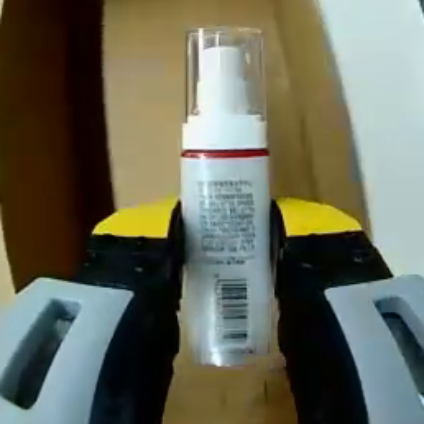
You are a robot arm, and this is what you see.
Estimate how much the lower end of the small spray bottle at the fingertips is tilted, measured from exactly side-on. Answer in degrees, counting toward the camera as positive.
-4
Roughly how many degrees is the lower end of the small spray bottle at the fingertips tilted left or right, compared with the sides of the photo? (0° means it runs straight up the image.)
1° right
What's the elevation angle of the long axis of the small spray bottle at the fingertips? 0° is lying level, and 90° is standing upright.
1°
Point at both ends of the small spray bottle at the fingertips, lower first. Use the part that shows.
(232, 365) and (226, 28)
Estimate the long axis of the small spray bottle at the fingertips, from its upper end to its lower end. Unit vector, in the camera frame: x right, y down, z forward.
(0.01, 1.00, 0.10)
